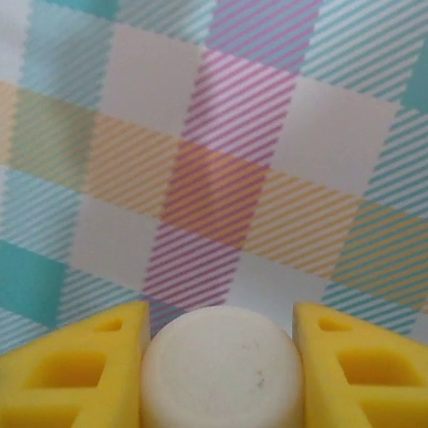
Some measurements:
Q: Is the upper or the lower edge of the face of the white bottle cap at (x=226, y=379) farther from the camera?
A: Upper.
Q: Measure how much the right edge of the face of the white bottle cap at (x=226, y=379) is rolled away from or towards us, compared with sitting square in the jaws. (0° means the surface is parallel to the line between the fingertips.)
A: Away by 5°.
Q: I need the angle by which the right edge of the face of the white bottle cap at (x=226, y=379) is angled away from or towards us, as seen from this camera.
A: Away by 5°.
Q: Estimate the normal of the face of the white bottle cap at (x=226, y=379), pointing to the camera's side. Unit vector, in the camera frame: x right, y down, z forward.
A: (0.06, -0.74, -0.67)
